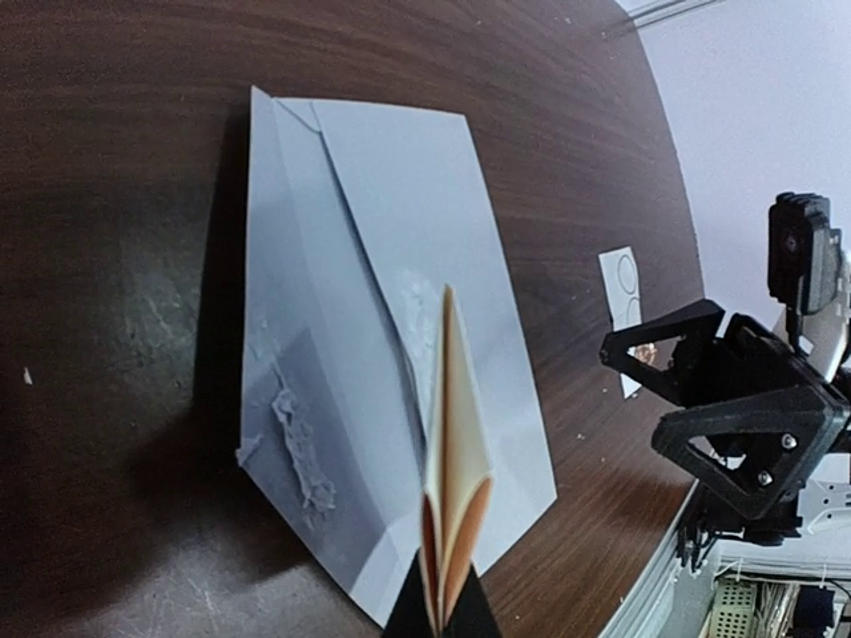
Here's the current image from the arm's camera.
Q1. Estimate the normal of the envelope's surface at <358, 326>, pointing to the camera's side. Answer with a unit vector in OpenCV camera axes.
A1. [0.69, -0.12, -0.71]

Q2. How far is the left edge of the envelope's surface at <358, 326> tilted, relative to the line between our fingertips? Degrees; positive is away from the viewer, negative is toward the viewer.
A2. -46

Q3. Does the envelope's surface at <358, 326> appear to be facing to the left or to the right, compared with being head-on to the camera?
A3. right

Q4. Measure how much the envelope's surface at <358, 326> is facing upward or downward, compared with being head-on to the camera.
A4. up by 7 deg

